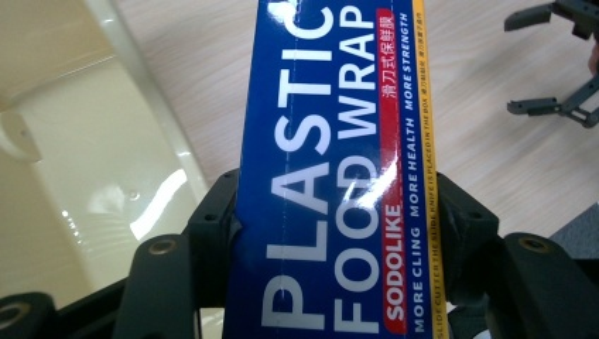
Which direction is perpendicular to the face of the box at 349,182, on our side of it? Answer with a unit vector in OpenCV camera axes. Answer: x=0.00, y=-0.27, z=-0.96
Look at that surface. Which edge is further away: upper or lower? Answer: The upper edge.
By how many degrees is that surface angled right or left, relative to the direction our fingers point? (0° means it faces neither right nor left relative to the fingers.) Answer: 0°.
